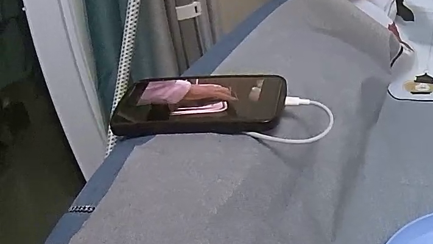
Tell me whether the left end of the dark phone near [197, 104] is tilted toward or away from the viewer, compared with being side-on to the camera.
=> away from the viewer
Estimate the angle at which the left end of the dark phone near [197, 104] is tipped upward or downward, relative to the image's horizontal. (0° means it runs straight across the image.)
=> 2 deg downward
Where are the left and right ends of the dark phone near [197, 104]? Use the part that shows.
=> [110, 110] and [286, 102]
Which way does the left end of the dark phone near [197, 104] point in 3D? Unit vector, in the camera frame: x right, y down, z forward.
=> [-0.98, 0.00, 0.20]
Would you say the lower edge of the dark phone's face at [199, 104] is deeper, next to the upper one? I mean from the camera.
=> no
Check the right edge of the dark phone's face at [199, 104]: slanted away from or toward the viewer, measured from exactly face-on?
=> toward the viewer
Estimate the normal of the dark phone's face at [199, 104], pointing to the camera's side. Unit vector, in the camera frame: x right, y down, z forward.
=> [-0.12, -0.80, -0.58]
